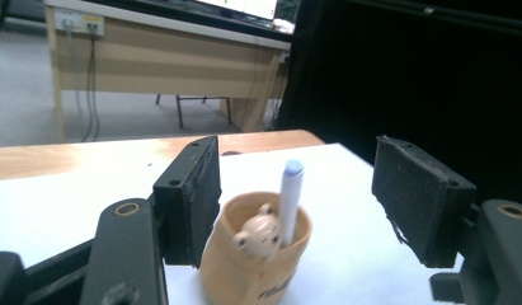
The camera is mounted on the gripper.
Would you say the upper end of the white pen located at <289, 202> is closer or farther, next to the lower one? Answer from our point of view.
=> Closer
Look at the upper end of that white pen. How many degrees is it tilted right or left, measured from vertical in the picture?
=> 6° right
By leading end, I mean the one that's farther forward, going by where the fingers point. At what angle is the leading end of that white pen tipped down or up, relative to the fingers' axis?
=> 71° down
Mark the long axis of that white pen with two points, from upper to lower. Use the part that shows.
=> <294, 160> and <284, 246>
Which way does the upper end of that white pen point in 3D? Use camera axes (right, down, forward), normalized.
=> x=0.01, y=-0.80, z=-0.60
